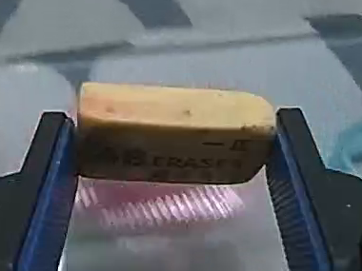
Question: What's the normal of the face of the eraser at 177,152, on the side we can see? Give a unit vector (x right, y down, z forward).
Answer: [0.02, 0.80, -0.60]

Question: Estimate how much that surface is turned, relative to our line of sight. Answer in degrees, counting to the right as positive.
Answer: 1

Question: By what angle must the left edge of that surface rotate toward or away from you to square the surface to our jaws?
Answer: 0 degrees

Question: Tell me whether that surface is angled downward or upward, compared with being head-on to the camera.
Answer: down

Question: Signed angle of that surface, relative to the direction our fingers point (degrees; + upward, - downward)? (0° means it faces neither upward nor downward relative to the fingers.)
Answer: -22

